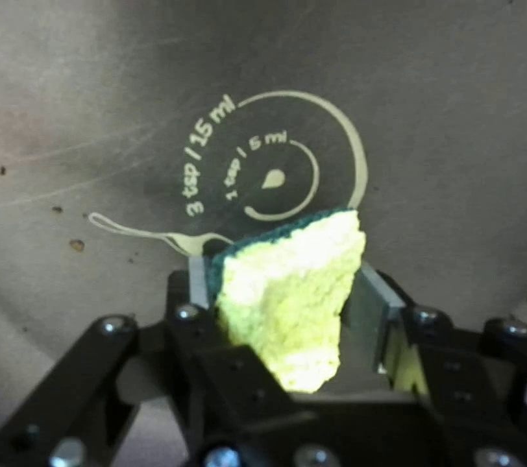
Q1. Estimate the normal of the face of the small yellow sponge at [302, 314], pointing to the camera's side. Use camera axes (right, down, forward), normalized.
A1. x=0.55, y=0.25, z=-0.80

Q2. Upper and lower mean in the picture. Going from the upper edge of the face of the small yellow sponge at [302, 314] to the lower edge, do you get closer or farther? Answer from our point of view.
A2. Farther.

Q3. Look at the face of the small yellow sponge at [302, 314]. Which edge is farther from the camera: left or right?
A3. Right.

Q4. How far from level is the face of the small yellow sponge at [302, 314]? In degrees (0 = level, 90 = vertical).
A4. 26 deg.

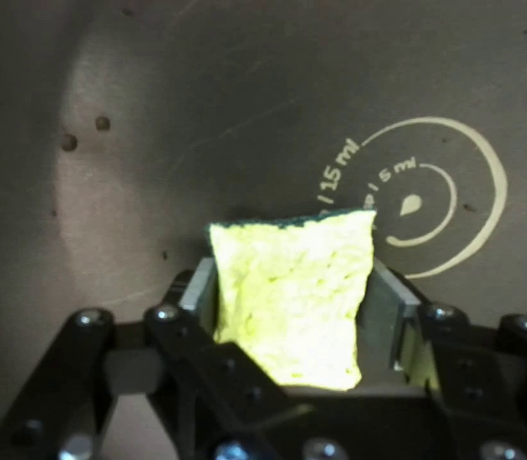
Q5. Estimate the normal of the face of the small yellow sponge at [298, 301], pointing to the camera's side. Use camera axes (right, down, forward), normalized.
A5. x=0.16, y=0.14, z=-0.98

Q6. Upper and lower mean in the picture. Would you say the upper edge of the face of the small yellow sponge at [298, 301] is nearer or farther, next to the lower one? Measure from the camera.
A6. Nearer.

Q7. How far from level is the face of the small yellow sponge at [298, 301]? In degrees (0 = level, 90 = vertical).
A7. 15 deg.

